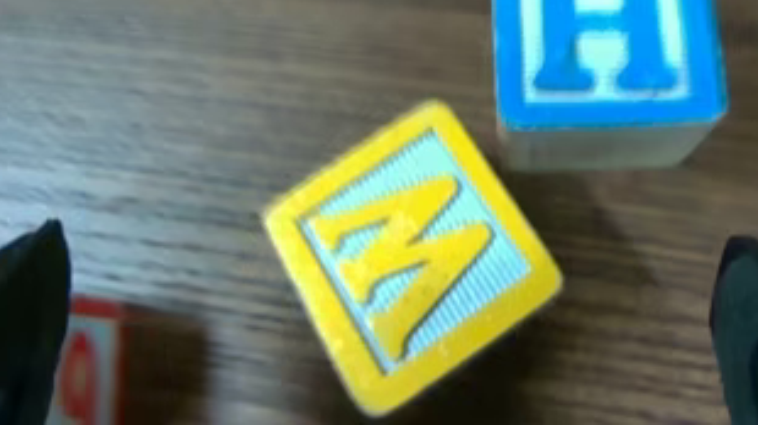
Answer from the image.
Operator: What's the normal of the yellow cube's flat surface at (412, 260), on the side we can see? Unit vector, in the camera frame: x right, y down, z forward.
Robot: [-0.14, -0.19, -0.97]
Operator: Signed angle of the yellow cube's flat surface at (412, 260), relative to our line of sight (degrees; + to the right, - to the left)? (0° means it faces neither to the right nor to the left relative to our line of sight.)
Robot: -6
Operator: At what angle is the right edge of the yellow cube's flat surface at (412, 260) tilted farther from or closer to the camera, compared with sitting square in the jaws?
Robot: closer to the camera by 7 degrees
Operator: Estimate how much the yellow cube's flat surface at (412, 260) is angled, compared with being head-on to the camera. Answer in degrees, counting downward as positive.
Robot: -8
